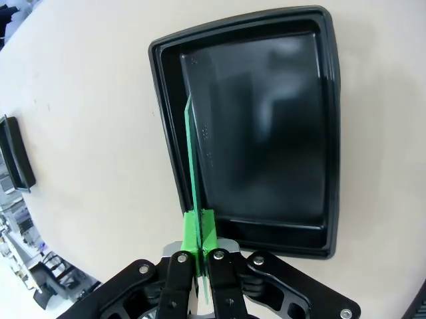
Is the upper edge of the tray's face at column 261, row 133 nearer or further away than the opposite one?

Nearer

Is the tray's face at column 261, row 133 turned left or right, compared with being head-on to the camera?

Left

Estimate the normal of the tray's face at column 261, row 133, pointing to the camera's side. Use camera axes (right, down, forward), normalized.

[-0.43, 0.34, -0.83]

